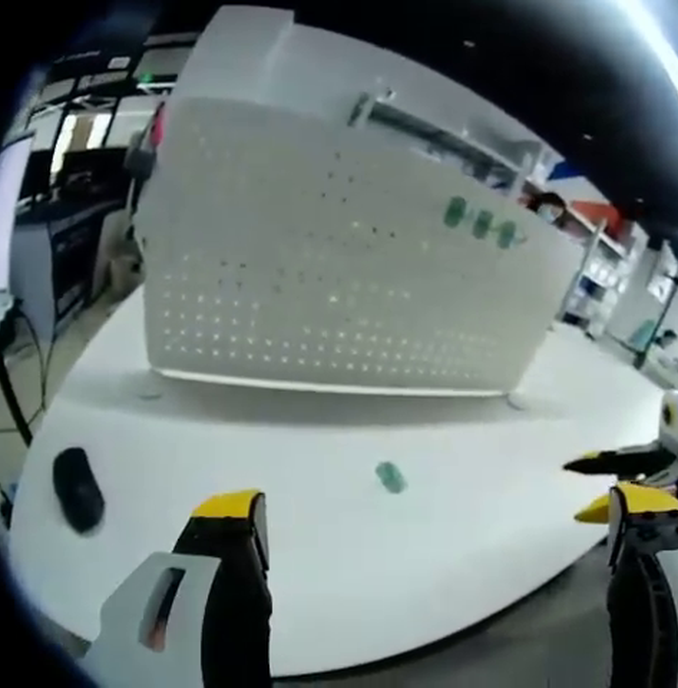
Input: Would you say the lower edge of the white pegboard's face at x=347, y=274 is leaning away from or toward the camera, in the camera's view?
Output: Away from the camera.
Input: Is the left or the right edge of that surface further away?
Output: The right edge.
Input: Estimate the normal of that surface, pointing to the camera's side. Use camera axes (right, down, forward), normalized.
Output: [0.18, 0.51, -0.84]
